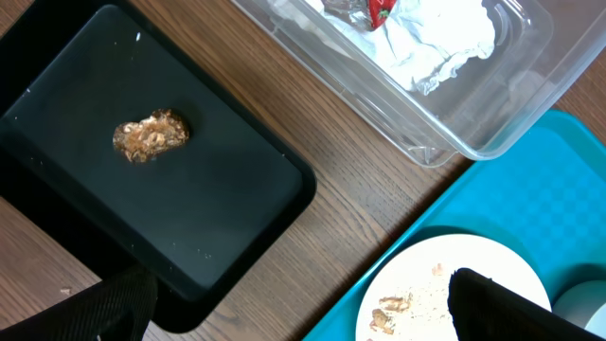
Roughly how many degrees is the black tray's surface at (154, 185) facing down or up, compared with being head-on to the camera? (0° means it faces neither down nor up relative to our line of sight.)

4 deg down

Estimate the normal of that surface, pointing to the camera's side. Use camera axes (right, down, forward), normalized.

(0.05, 0.02, -1.00)

